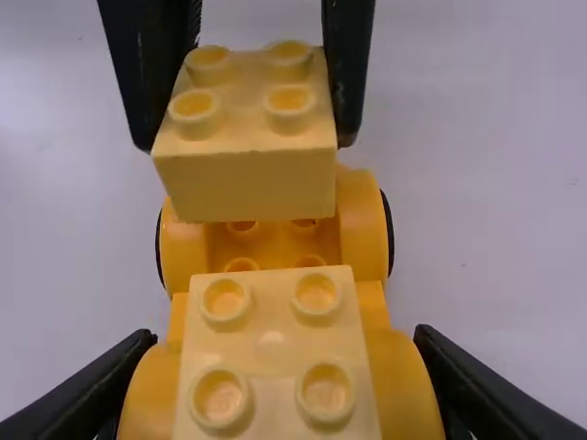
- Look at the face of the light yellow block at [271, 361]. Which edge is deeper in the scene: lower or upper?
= upper
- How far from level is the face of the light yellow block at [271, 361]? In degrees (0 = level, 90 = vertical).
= 1°
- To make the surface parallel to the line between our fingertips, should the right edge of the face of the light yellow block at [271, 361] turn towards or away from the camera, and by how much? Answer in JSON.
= {"turn": "away", "degrees": 2}
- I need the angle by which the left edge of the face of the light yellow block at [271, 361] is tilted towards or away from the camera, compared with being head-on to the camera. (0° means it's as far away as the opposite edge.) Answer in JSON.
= {"direction": "away", "degrees": 5}
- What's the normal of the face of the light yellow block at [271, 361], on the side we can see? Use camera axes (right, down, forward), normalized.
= (-0.03, -0.62, -0.79)
